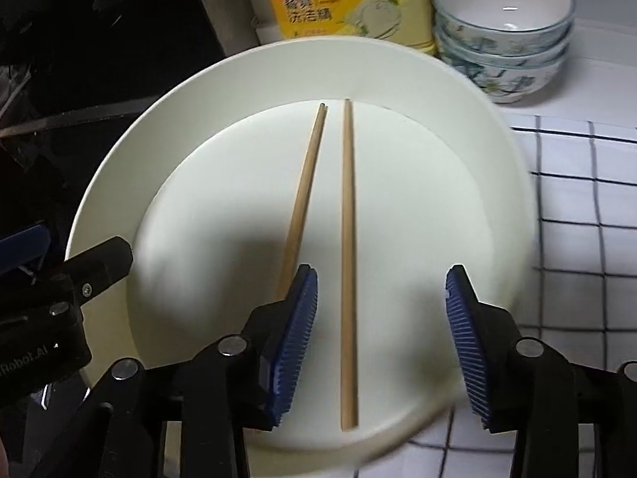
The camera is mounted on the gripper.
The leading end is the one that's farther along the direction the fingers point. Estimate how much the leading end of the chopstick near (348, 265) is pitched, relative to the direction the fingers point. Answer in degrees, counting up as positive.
41

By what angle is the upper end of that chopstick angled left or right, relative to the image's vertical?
0°

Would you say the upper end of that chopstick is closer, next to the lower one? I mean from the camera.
No

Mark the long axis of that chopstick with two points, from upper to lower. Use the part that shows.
(349, 99) and (351, 430)

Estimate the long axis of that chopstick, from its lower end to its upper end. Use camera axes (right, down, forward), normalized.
(0.04, -0.89, 0.46)

